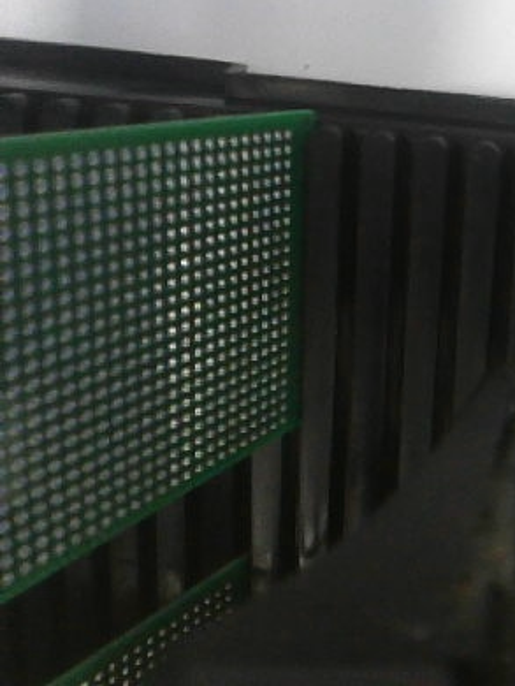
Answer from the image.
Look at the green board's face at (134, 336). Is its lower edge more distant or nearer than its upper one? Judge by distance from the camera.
more distant
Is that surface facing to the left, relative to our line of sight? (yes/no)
no
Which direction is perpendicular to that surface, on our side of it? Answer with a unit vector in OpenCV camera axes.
x=0.76, y=0.22, z=-0.61
